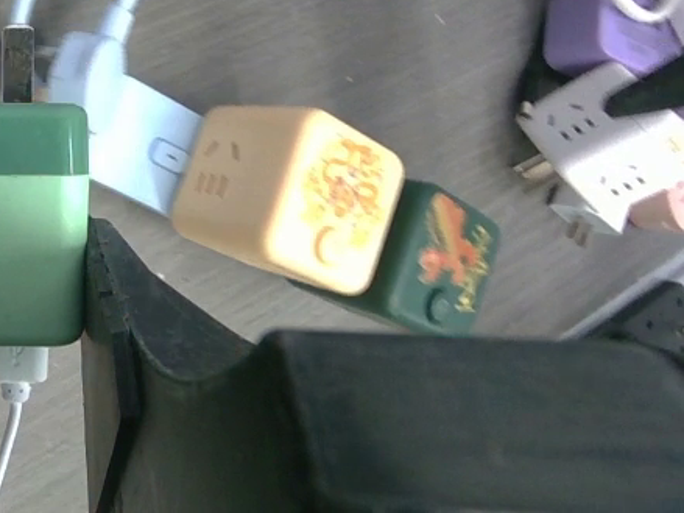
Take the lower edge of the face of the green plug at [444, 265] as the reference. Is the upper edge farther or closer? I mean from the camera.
Closer
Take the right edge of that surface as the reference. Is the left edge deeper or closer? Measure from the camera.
Closer
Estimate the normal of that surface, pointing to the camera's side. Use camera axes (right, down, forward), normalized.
x=0.74, y=0.20, z=-0.64
